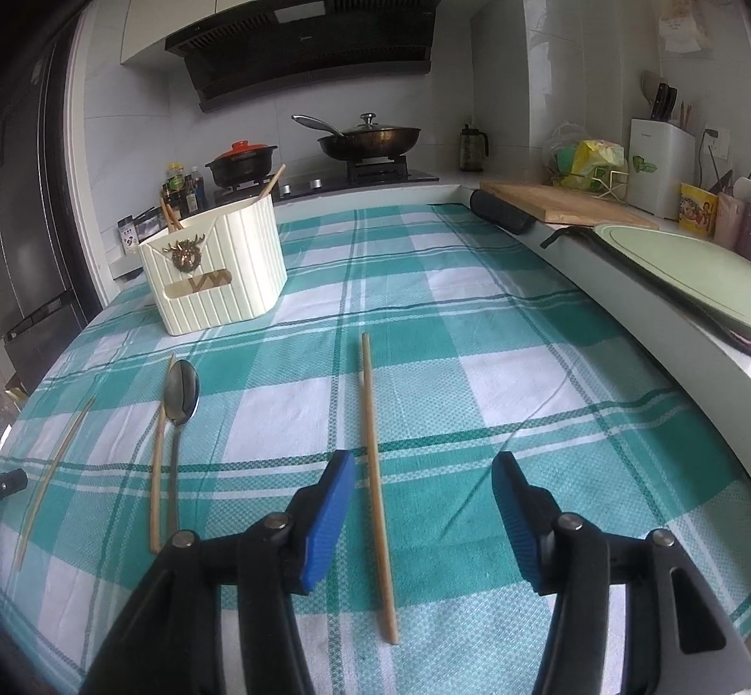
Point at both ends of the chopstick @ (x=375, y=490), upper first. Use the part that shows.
(x=365, y=332) and (x=395, y=644)
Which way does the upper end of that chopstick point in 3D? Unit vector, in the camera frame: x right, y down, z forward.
x=-0.05, y=-0.56, z=0.83
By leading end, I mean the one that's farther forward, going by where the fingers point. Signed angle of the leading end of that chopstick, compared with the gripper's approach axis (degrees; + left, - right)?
10
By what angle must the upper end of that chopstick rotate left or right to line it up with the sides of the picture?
turn it 5° right
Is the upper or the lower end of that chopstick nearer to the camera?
lower
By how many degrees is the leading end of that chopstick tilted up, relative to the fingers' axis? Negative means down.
24
